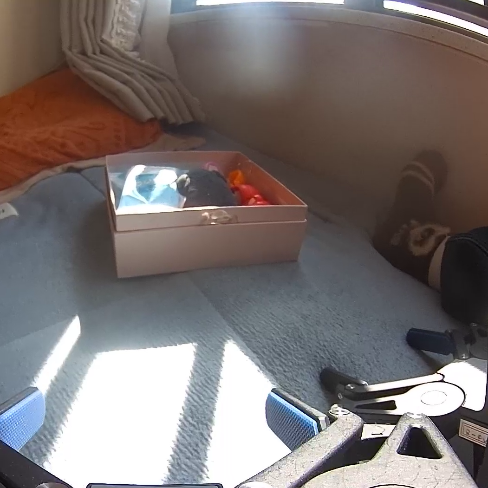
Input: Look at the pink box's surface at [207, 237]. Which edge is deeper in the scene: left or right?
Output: right
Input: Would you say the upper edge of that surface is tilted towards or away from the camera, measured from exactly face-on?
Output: towards
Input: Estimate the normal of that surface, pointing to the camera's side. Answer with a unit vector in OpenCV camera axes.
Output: (0.37, 0.48, -0.80)
